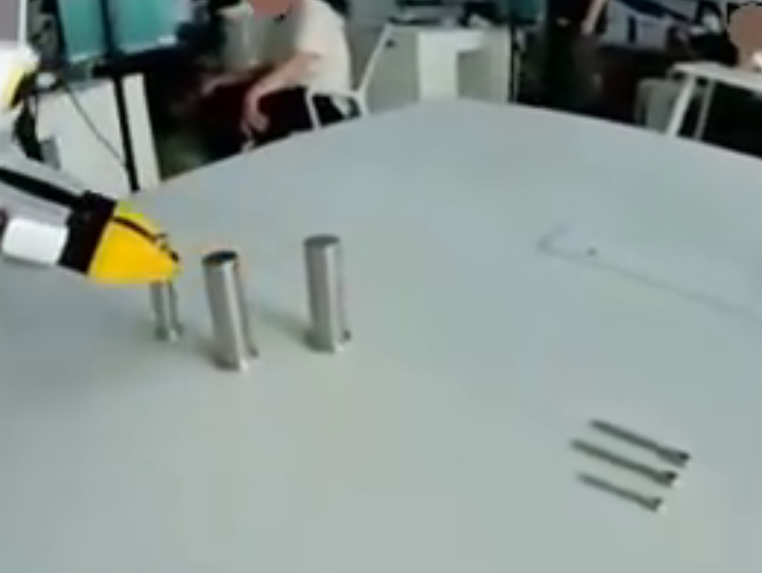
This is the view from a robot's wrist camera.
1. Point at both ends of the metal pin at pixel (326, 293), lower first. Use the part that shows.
(331, 352) and (321, 235)
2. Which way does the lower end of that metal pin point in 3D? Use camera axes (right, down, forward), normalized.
x=0.03, y=0.90, z=0.44
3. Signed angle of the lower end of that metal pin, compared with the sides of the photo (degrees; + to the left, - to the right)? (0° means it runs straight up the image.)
-5
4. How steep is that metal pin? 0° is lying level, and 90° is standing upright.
89 deg
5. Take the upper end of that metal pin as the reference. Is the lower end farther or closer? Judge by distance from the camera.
Farther
